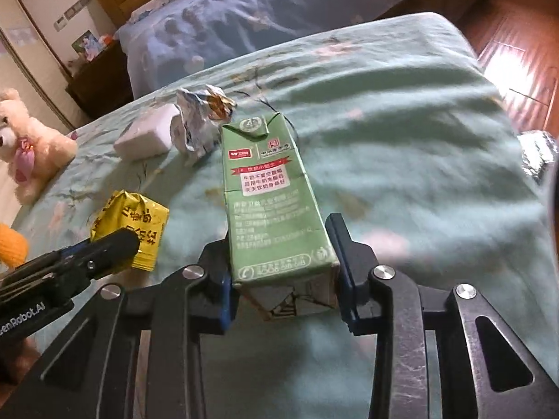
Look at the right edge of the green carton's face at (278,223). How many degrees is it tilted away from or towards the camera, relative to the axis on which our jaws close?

9° towards

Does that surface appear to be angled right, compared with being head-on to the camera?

no

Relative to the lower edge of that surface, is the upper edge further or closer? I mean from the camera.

further

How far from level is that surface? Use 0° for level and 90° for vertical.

15°

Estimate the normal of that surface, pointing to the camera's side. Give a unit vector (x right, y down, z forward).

(-0.17, -0.61, -0.78)

